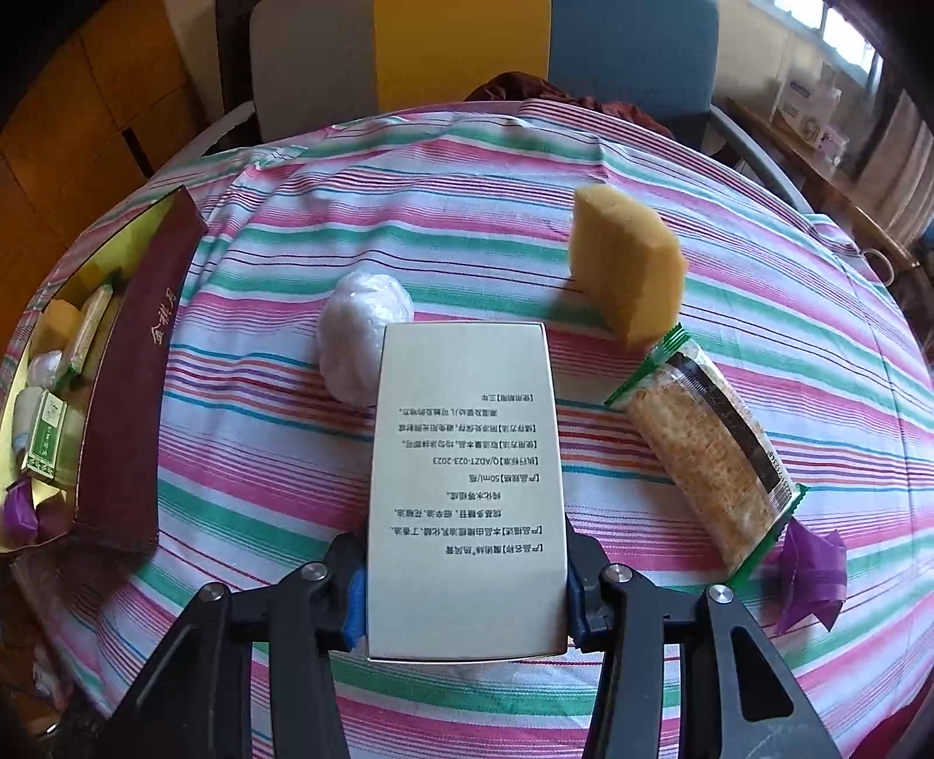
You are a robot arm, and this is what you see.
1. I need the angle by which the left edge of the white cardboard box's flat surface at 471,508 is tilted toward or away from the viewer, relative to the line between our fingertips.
away by 1 deg
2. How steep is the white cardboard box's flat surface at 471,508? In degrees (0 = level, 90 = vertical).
1 deg
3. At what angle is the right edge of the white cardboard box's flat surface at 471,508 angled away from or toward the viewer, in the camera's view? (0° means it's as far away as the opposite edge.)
away by 1 deg
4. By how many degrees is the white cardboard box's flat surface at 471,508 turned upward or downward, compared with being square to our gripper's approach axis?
up by 38 deg
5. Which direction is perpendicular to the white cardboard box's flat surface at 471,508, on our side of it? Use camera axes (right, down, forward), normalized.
(0.00, -0.47, -0.88)
